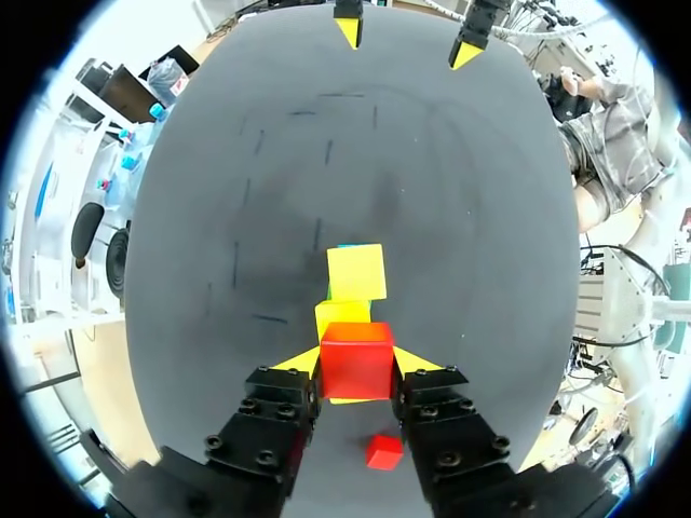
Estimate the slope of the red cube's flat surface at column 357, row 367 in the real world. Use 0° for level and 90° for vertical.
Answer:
8°.
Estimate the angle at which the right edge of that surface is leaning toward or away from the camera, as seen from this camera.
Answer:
Toward by 2°.
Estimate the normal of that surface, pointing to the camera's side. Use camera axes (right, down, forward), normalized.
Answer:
x=-0.08, y=0.04, z=-1.00
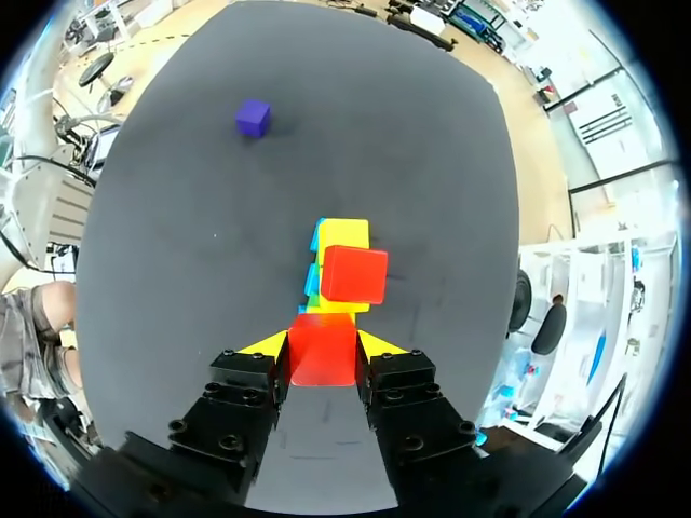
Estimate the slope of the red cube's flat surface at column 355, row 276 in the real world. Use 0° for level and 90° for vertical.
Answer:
5°.
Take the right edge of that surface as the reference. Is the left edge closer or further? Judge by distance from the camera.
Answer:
Closer.
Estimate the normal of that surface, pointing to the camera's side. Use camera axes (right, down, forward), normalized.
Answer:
x=0.19, y=0.02, z=-0.98
